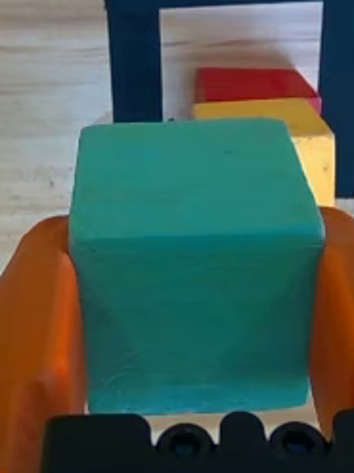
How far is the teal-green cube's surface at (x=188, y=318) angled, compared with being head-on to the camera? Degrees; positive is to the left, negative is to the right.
-3
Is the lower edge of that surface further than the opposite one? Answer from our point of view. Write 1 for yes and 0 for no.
1
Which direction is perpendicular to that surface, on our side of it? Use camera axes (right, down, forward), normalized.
x=0.03, y=0.54, z=-0.84
